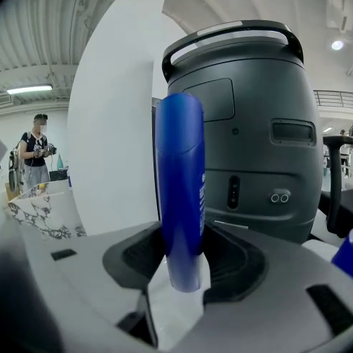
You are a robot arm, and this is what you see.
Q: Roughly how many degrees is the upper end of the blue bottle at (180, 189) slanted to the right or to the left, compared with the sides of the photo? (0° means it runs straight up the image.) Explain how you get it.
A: Ends: upper (176, 93); lower (187, 292)
Result: left by 3 deg
